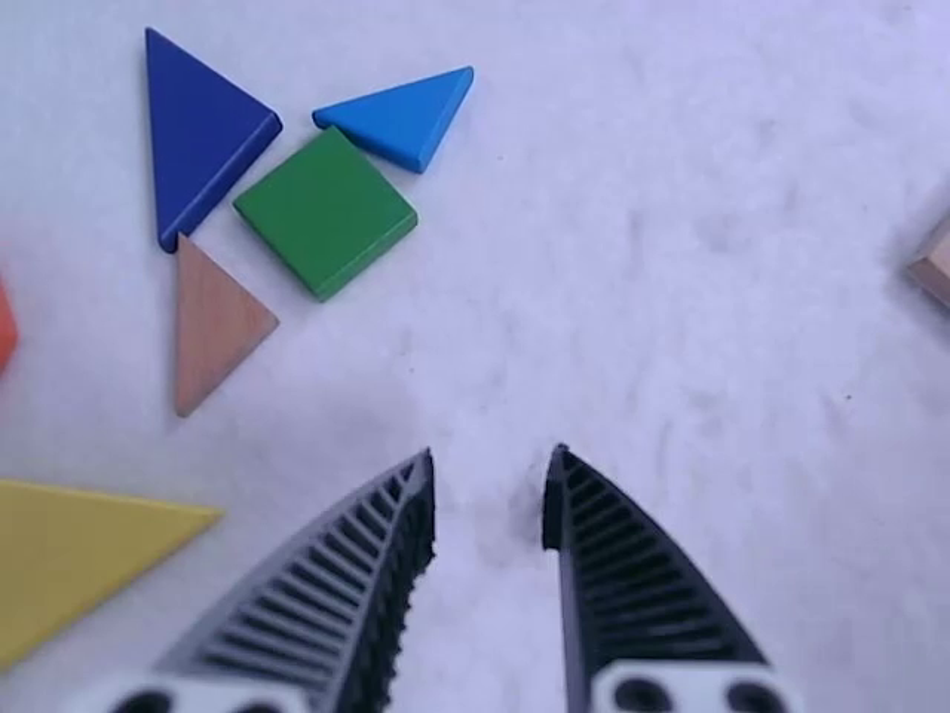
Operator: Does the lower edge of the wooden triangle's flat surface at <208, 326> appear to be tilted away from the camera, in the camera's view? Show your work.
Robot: Normal (right, down, forward): (0.00, -0.22, -0.98)
Result: No
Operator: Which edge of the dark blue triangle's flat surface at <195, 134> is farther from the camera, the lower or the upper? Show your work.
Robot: Normal (right, down, forward): (0.00, -0.24, -0.97)
Result: Upper
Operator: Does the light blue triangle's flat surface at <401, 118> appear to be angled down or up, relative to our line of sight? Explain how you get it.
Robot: Normal (right, down, forward): (-0.02, -0.26, -0.96)
Result: Up
